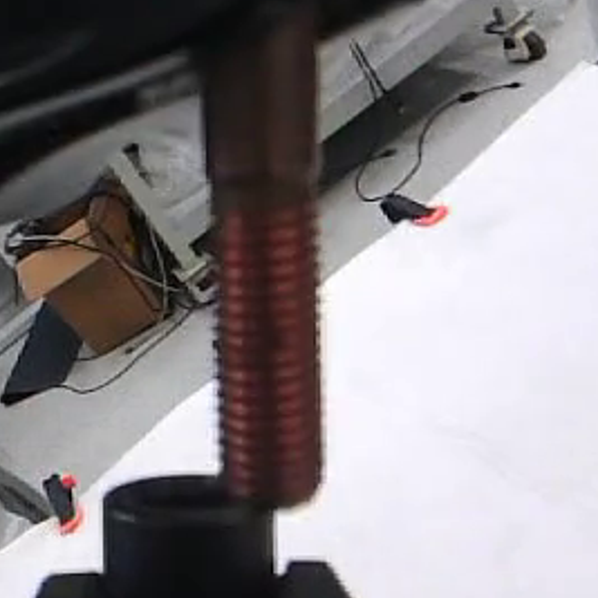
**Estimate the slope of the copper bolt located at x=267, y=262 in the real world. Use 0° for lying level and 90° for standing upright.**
57°

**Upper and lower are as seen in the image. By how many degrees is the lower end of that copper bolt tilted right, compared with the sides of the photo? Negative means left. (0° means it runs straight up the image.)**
1

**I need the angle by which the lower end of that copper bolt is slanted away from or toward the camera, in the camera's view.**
Away from the camera by 16°

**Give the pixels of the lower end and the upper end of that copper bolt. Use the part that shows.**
x=271, y=507 and x=263, y=11

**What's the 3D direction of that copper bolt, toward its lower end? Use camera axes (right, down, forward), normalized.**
(0.01, 0.96, 0.29)

